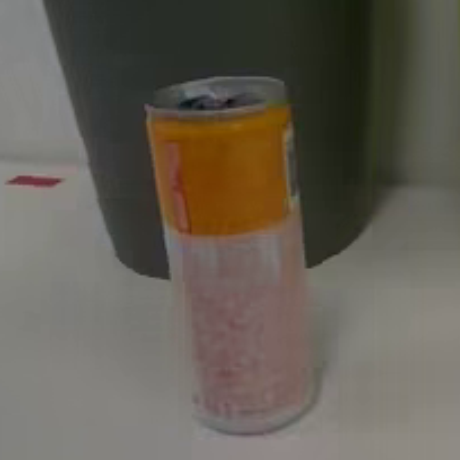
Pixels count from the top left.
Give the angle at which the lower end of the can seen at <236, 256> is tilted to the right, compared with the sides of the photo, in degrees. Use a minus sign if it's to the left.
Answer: 8
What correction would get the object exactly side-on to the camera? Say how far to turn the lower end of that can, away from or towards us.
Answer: turn it 24° towards us
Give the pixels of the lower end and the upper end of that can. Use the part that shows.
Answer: <262, 432> and <211, 78>
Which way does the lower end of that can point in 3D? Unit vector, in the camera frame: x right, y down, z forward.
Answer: x=0.13, y=0.92, z=0.37
